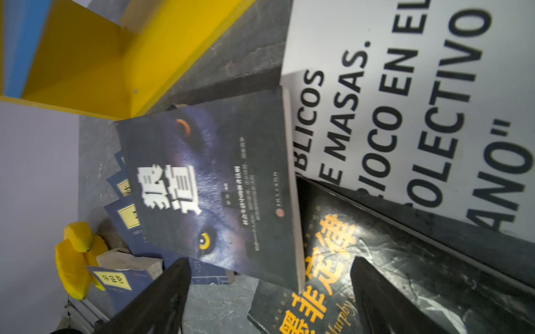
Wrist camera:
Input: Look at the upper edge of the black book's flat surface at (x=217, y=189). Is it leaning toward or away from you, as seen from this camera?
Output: toward
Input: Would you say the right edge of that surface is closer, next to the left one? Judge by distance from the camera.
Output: yes
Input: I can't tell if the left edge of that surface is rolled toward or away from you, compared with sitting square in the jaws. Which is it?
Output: away
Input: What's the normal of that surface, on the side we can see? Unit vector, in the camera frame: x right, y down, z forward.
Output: [-0.48, 0.24, -0.85]
